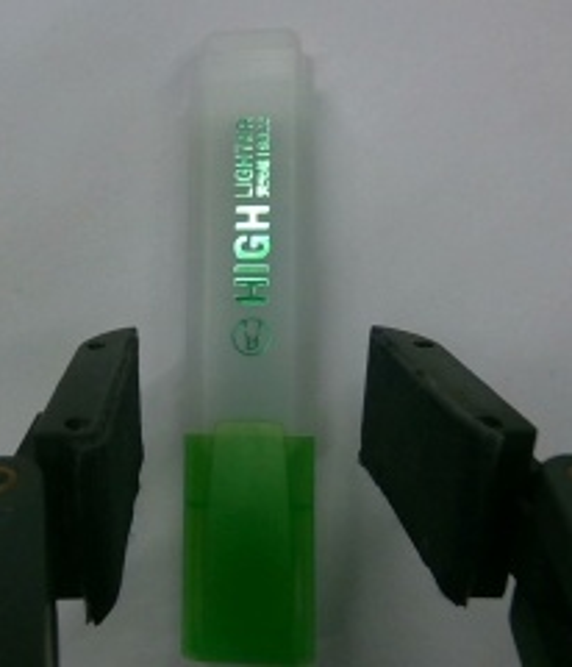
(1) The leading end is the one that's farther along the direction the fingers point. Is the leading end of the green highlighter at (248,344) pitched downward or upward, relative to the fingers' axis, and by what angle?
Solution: up by 62 degrees
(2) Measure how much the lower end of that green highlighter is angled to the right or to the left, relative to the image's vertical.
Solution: right by 1 degree
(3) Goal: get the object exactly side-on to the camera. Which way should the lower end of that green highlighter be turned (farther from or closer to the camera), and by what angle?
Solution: turn it farther from the camera by 12 degrees
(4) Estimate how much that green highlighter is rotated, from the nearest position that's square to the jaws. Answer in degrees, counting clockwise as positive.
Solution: 0
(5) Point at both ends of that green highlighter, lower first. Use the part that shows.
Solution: (251,661) and (245,33)
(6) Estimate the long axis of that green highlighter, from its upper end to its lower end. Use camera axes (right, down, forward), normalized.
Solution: (0.02, 0.98, -0.18)
